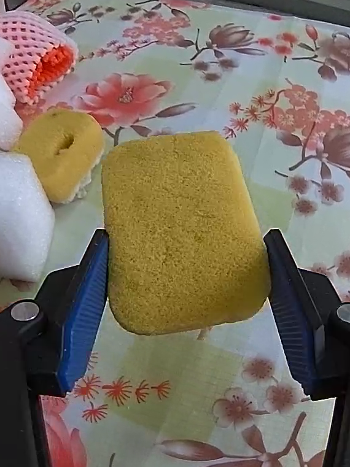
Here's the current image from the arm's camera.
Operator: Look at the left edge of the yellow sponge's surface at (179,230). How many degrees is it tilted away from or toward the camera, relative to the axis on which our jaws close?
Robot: 4° away from the camera
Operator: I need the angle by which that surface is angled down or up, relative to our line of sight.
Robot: 24° up
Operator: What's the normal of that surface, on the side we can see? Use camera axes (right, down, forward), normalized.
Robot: [-0.09, -0.40, -0.91]
